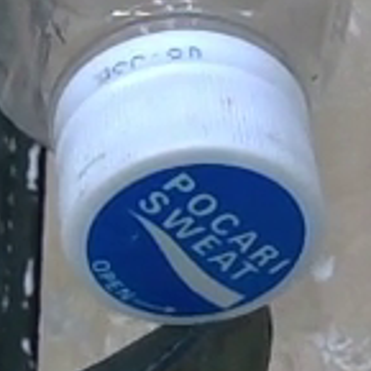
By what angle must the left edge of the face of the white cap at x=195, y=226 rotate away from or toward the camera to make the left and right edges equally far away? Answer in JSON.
{"turn": "away", "degrees": 7}
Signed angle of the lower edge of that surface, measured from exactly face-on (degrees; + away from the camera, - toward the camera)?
43
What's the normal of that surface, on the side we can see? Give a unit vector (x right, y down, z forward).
(0.08, 0.65, -0.76)
